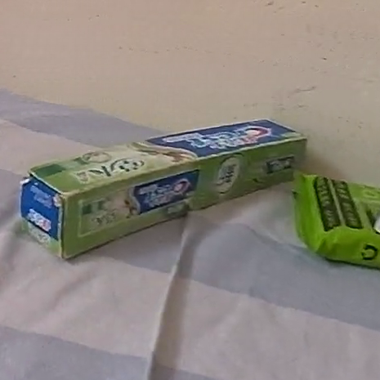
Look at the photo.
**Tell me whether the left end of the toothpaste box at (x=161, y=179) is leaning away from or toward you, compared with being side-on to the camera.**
Toward.

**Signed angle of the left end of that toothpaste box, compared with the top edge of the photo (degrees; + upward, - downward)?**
-17

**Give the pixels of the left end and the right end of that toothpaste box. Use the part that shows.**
(x=23, y=228) and (x=306, y=142)

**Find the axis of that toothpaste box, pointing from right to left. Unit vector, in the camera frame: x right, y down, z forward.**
[-0.69, 0.19, -0.70]

